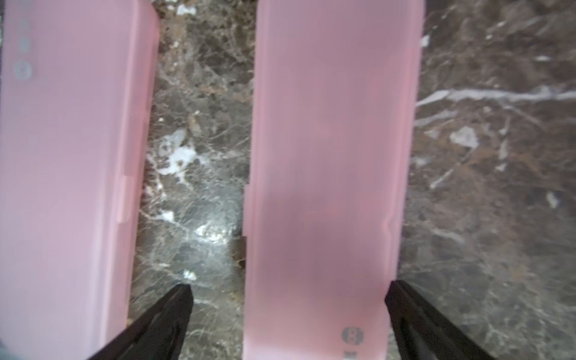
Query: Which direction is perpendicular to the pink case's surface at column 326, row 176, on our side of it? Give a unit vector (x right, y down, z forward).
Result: x=-0.09, y=0.08, z=-0.99
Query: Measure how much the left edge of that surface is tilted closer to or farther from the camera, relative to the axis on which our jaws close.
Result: 5° farther from the camera
